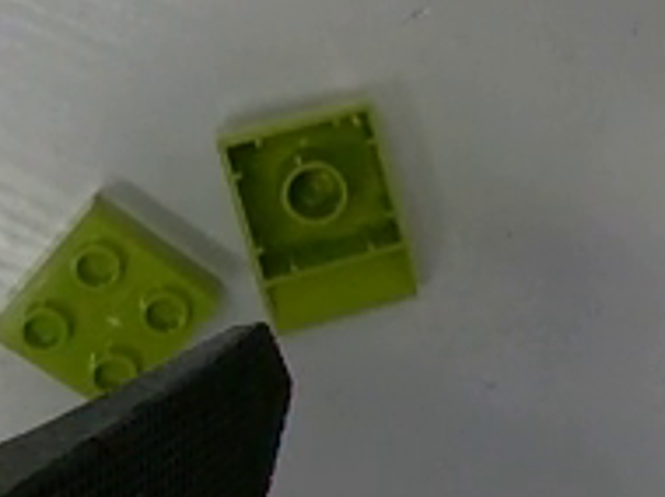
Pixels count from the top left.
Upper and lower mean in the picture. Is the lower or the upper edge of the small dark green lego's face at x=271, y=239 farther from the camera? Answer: the lower edge
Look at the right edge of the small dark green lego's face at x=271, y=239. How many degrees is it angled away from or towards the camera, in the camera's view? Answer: 3° away from the camera
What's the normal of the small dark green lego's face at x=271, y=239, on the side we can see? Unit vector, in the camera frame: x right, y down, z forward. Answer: [0.09, 0.21, -0.97]
